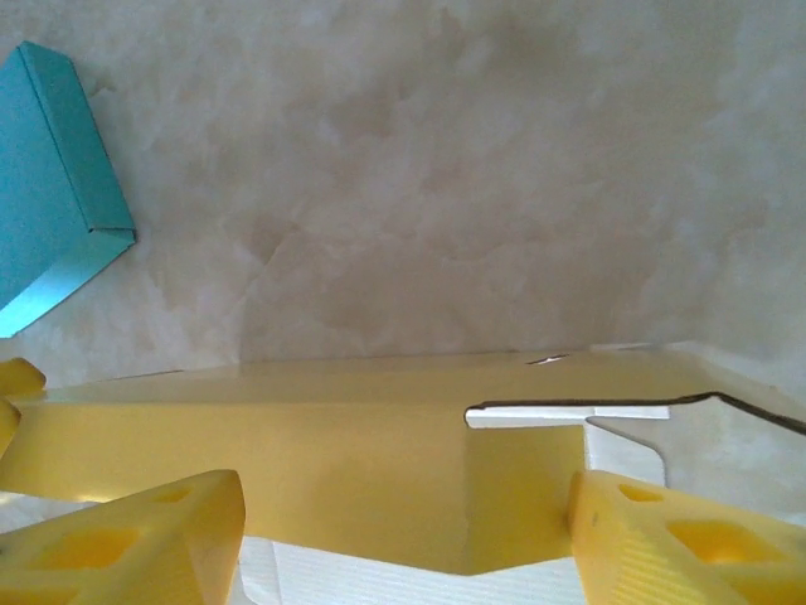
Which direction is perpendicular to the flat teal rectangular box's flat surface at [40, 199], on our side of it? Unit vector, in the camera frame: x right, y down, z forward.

x=-0.44, y=0.13, z=-0.89

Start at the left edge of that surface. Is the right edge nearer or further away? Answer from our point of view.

nearer

